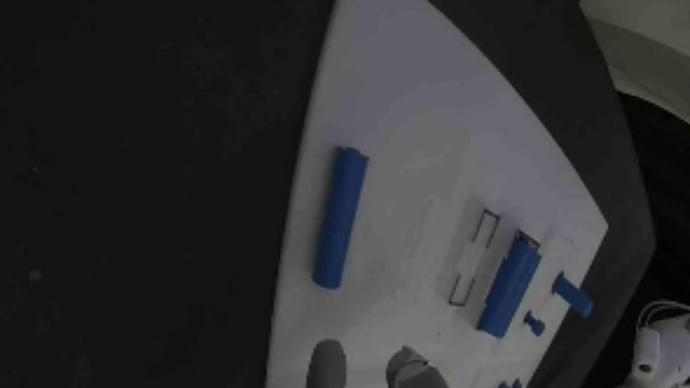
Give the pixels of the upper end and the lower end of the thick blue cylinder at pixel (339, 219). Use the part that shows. (354, 149) and (325, 288)
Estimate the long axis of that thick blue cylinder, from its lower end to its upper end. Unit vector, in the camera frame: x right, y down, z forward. (0.25, -0.96, -0.09)
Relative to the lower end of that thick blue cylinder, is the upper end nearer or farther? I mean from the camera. Nearer
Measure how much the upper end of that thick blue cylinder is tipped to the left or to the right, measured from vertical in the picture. 12 degrees right
